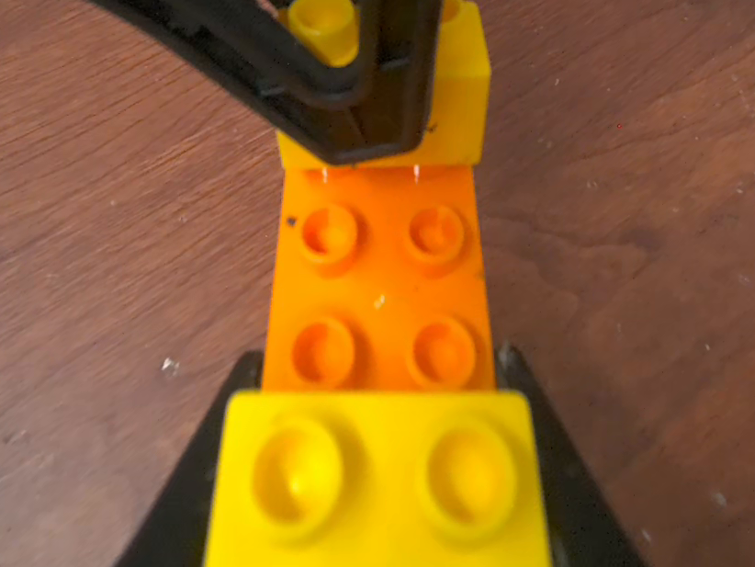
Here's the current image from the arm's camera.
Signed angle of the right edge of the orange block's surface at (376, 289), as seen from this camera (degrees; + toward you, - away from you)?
0

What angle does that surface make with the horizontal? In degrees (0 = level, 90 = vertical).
1°

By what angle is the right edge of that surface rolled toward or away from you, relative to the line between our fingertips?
0°

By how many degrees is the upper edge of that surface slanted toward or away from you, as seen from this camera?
away from me by 21°

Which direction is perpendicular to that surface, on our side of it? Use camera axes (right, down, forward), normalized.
[-0.01, -0.36, -0.93]

